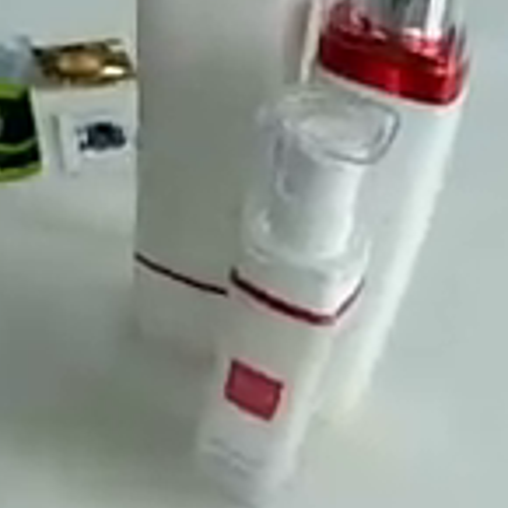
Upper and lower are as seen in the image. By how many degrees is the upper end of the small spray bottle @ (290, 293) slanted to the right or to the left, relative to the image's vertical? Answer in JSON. {"direction": "right", "degrees": 14}
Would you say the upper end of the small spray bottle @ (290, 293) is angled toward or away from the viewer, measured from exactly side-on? toward
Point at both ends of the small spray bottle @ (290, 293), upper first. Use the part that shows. (331, 85) and (229, 497)
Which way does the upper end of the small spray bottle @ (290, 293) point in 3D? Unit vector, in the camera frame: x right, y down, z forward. (0.16, -0.82, -0.56)
